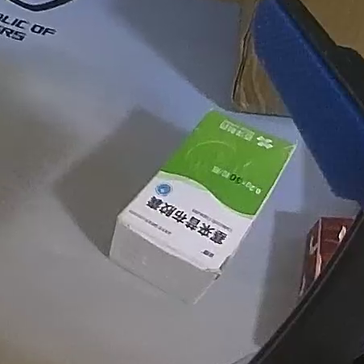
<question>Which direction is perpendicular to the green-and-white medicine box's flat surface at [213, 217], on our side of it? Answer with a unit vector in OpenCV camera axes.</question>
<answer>(0.14, -0.50, -0.85)</answer>
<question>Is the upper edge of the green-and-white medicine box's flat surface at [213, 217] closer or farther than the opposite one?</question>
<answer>farther</answer>
